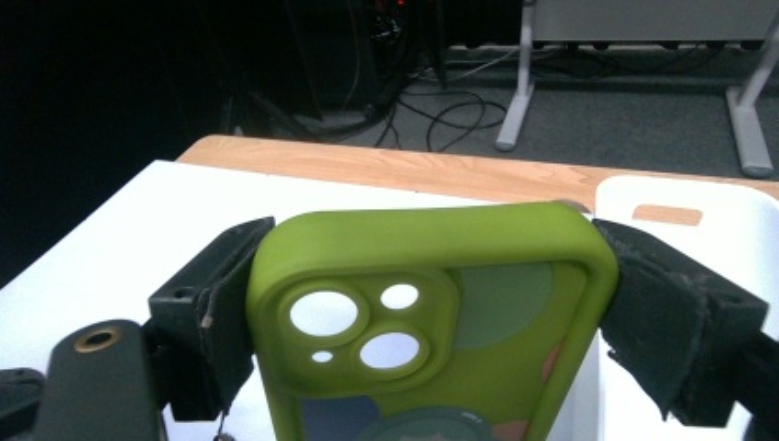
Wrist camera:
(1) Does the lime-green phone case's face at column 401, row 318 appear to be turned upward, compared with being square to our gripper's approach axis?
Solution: no
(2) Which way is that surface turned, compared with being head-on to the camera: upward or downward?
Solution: downward
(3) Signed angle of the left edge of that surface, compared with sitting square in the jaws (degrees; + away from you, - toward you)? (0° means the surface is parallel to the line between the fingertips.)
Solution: -7
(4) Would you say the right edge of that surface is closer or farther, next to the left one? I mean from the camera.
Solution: farther
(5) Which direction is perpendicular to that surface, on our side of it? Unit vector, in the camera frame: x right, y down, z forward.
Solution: x=0.12, y=0.49, z=-0.86
